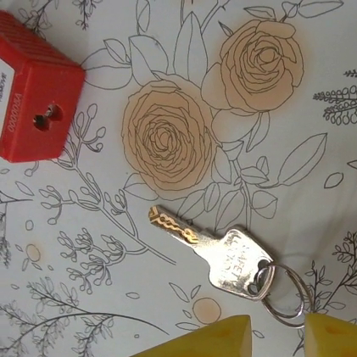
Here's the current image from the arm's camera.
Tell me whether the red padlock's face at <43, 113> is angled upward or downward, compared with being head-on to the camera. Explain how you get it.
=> Normal (right, down, forward): x=0.70, y=0.56, z=-0.45
Result: Down.
